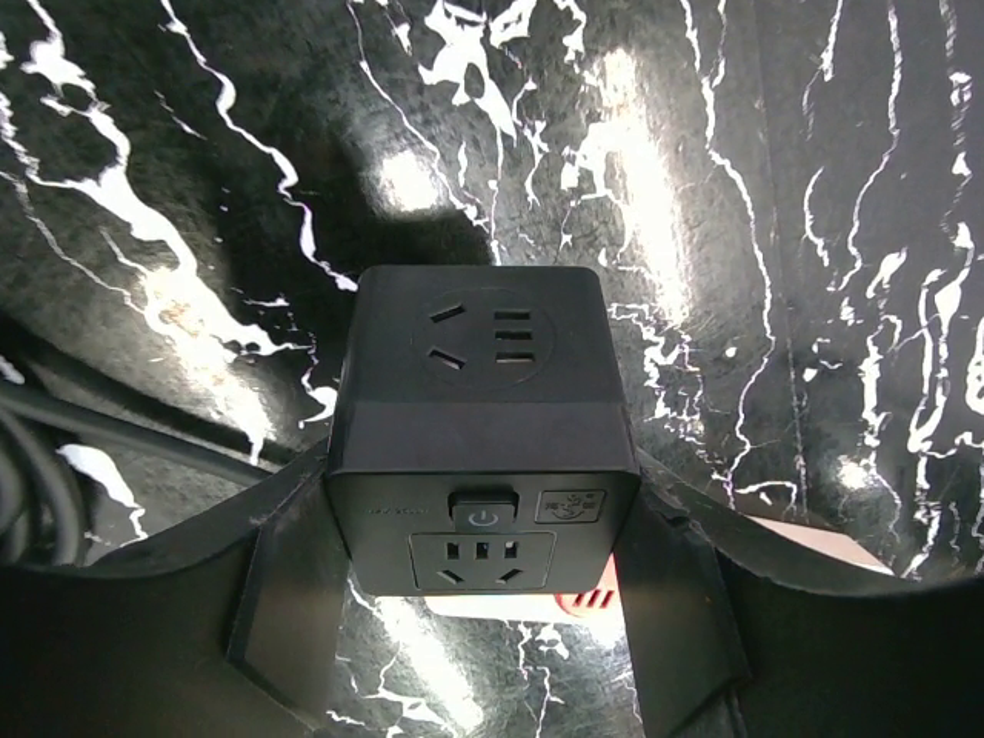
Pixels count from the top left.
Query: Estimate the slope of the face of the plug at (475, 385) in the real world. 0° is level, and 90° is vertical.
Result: 64°
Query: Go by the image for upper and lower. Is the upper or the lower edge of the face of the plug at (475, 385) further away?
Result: upper
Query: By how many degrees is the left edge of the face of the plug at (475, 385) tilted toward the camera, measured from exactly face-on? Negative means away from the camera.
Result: 1
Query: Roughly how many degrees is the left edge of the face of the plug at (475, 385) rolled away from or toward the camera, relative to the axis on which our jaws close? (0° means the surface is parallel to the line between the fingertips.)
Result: toward by 2°
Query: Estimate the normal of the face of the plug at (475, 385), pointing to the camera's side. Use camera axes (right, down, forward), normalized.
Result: x=0.04, y=-0.64, z=-0.77
